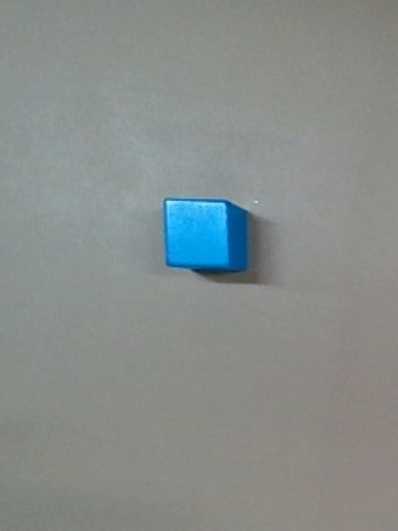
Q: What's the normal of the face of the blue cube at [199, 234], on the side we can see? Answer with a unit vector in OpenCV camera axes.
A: [-0.31, -0.06, -0.95]
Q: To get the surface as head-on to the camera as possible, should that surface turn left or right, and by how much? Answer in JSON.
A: {"turn": "right", "degrees": 18}
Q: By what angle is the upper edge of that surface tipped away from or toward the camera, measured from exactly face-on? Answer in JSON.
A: {"direction": "away", "degrees": 6}
